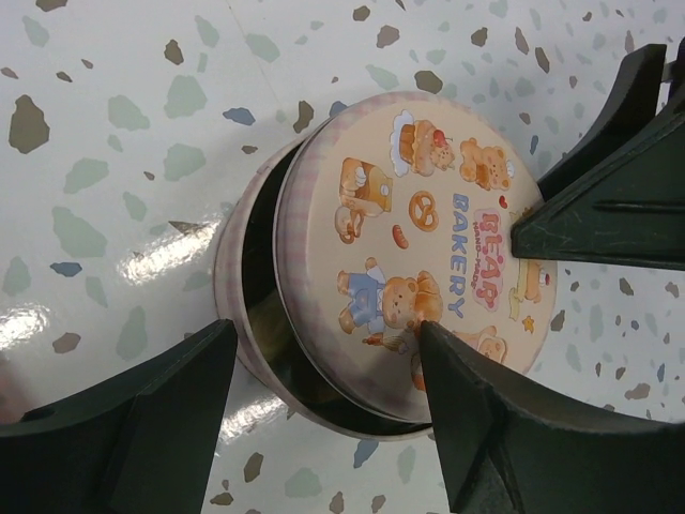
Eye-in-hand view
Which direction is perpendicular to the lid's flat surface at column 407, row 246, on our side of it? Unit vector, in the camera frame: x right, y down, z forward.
x=0.46, y=-0.13, z=-0.88

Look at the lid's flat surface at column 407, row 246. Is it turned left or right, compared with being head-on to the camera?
right

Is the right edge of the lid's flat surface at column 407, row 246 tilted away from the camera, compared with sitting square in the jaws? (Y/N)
Y

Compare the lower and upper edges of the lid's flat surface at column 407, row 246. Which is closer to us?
the lower edge

